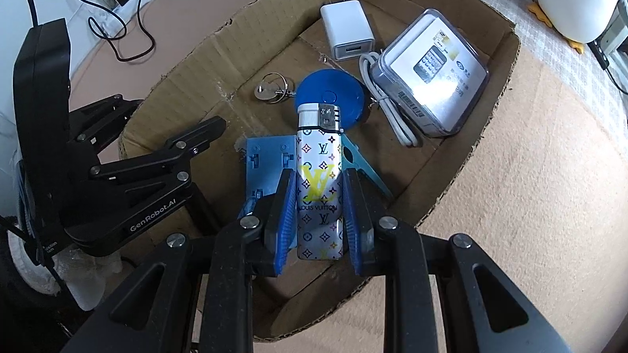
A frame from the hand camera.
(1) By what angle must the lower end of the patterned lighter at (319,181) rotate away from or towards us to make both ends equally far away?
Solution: turn it away from us by 2 degrees
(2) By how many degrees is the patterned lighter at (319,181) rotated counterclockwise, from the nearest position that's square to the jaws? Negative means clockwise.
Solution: 0
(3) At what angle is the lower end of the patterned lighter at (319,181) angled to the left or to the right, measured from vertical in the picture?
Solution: 0 degrees
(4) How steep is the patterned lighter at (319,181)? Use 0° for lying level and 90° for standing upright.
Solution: 6 degrees
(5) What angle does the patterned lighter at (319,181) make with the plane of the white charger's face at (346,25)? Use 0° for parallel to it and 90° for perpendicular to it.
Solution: 4 degrees
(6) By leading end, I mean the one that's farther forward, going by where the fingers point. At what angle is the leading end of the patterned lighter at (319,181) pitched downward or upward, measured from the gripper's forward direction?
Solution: upward by 57 degrees
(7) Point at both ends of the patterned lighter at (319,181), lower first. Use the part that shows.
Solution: (319,259) and (318,103)
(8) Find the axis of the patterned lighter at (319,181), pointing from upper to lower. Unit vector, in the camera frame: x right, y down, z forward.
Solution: x=0.00, y=1.00, z=-0.05
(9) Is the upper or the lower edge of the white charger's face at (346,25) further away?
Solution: the upper edge
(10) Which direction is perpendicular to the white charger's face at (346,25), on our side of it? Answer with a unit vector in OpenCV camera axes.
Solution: x=-0.13, y=-0.12, z=-0.99
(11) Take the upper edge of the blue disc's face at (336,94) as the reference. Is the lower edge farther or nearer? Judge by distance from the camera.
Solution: nearer
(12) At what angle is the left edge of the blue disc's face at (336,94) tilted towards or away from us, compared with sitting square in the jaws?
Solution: away from us by 6 degrees
